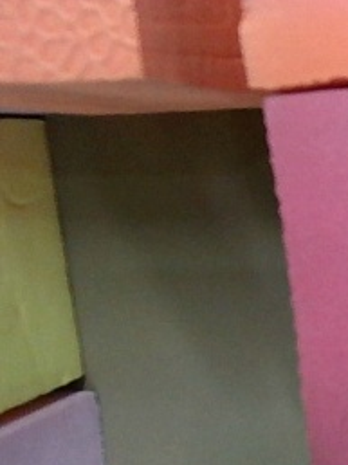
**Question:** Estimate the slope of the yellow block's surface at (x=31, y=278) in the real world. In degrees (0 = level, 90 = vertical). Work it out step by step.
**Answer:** Normal (right, down, forward): [0.81, -0.02, -0.58]
Up: [-0.55, 0.14, -0.83]
Result: 88°

